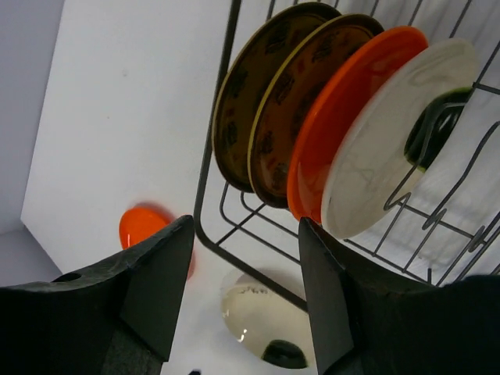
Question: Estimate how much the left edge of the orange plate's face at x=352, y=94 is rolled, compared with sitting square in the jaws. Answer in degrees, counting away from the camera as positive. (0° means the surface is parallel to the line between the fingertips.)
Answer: -36

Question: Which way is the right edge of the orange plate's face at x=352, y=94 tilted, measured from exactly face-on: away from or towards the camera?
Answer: away

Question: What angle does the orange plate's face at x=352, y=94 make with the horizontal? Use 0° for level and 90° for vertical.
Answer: 67 deg

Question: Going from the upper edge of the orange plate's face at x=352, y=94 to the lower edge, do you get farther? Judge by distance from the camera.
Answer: yes

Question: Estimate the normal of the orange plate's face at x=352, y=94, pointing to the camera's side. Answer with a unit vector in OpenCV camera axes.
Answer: (0.57, 0.45, -0.69)

